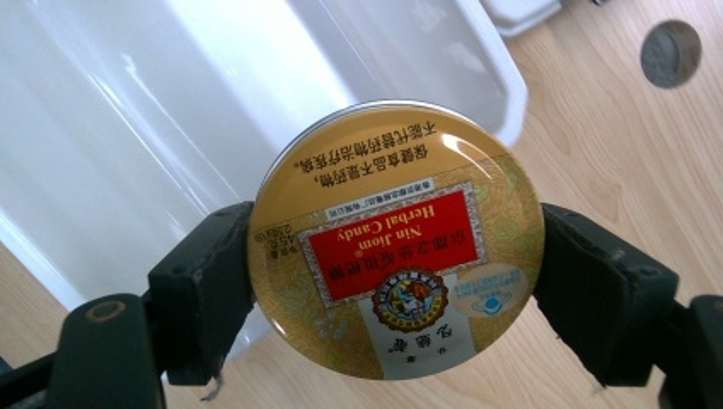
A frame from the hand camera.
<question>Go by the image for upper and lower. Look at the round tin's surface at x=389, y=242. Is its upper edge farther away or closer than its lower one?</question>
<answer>closer</answer>
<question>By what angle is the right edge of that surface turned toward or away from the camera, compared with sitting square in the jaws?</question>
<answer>away by 3°</answer>
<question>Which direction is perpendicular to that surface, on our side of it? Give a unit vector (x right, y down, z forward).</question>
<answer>x=0.05, y=0.24, z=-0.97</answer>
